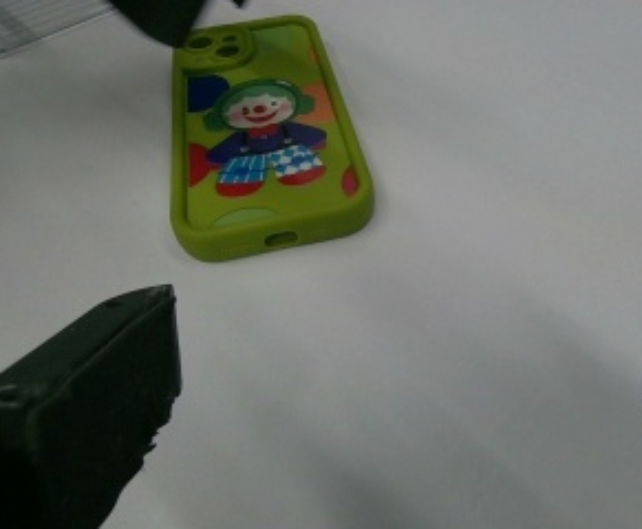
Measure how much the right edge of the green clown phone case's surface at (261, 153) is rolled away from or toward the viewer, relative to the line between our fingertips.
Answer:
3 deg toward
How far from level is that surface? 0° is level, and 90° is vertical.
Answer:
0 deg
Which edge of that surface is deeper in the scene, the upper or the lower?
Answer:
upper
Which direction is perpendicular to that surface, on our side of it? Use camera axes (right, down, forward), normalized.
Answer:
[-0.12, -0.59, -0.80]
